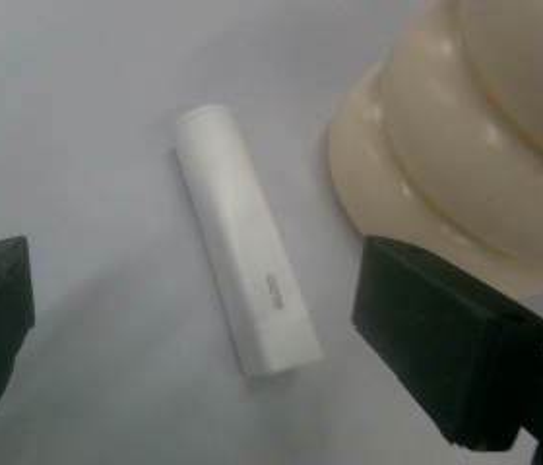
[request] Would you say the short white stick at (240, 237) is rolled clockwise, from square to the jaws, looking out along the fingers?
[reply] Nope
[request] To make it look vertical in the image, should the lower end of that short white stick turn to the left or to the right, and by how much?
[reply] Turn it to the left by 20 deg
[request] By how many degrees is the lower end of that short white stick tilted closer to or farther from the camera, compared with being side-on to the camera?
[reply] Closer to the camera by 16 deg
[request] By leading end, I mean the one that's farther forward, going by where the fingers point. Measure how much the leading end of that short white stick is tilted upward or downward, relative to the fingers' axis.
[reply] Upward by 53 deg
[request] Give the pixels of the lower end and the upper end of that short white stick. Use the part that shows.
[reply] (288, 370) and (194, 110)
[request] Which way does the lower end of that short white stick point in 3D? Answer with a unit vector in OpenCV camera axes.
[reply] x=0.34, y=0.91, z=-0.24
